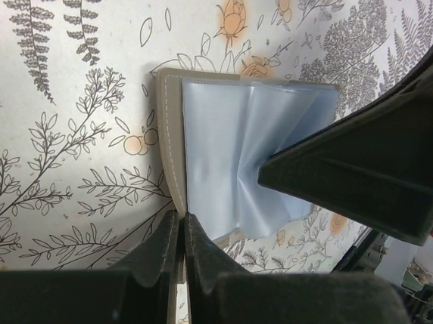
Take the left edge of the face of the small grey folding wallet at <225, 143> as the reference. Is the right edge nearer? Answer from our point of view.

No.

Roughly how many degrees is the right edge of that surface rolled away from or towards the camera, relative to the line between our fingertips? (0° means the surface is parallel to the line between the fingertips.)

Away by 36 deg.

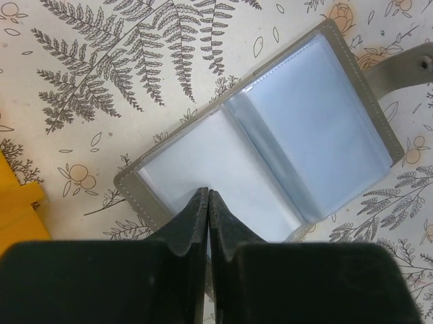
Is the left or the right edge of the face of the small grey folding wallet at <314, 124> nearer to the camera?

Left.

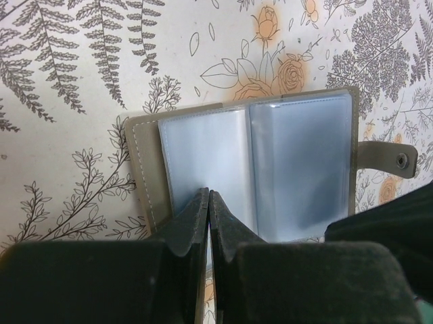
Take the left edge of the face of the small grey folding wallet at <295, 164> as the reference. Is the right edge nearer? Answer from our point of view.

No.

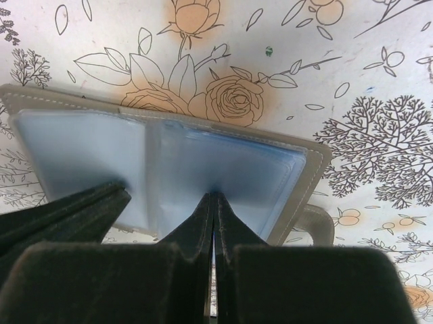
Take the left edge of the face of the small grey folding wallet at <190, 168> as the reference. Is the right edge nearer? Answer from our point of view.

Yes.

